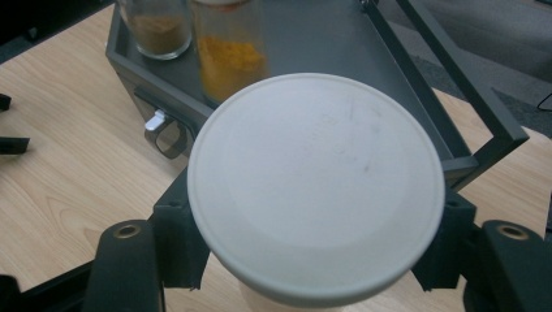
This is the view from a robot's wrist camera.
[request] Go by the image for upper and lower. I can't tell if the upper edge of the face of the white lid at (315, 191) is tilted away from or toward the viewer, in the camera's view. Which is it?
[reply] away
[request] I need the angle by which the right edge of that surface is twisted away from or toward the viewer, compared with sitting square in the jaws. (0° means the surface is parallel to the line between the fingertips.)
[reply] 2° toward
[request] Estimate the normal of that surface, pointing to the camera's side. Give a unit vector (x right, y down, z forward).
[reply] x=-0.02, y=-0.53, z=-0.85
